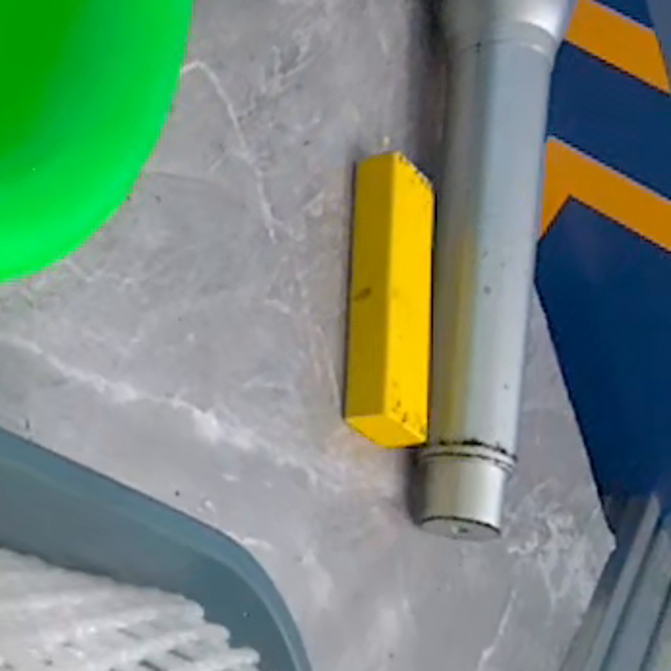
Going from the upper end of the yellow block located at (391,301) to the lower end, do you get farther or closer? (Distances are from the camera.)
Closer

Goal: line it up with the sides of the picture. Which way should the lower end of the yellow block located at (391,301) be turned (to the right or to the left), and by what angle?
Turn it to the right by 2°

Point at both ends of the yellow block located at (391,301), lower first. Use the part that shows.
(386,447) and (395,152)

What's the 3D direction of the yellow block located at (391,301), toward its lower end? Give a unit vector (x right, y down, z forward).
[-0.03, 0.93, -0.36]

